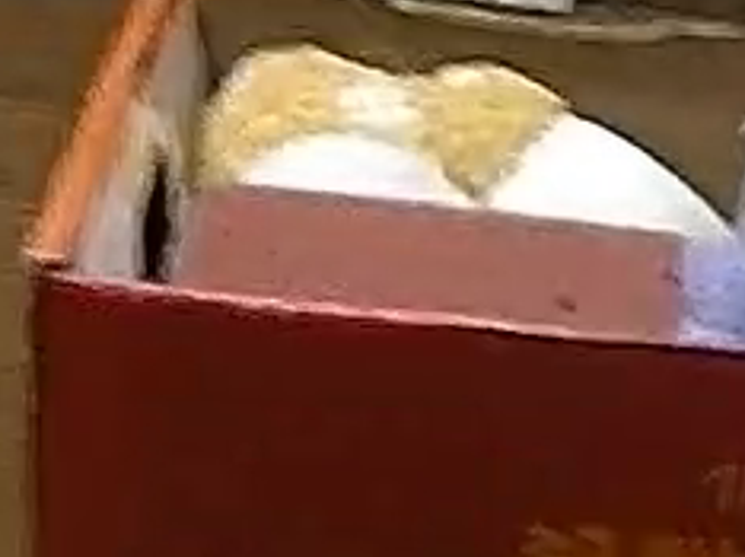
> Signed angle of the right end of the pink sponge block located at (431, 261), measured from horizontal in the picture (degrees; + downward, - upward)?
7
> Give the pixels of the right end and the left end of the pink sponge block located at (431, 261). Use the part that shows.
(684, 293) and (178, 231)
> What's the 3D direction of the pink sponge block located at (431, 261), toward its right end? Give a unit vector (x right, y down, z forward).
[0.99, 0.12, -0.01]
